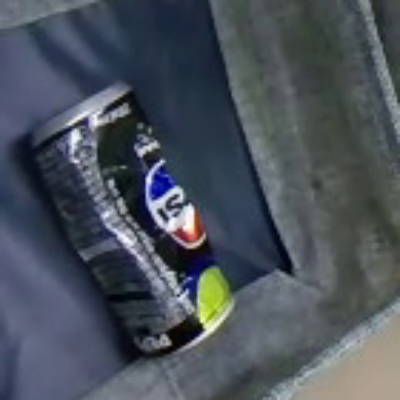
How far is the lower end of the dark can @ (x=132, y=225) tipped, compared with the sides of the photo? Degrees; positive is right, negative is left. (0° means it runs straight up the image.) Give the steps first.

Ends: lower (x=200, y=342); upper (x=71, y=105)
Result: 29

